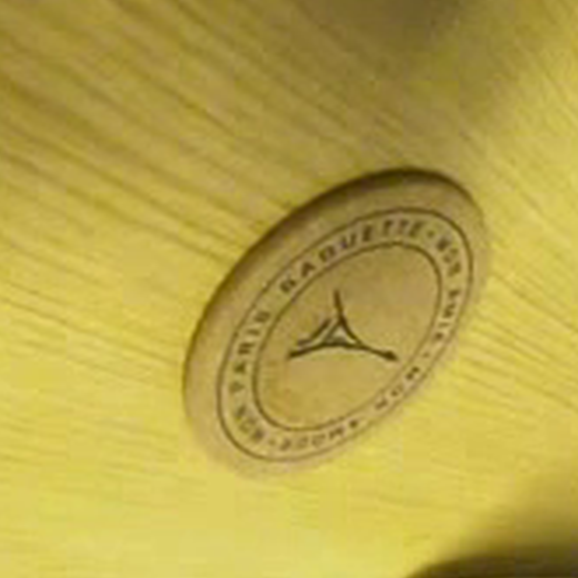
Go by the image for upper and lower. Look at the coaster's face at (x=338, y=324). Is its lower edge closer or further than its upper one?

further

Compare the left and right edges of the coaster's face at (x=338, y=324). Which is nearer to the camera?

the left edge

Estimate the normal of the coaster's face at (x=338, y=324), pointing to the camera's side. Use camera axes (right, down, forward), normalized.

[0.62, 0.44, -0.65]

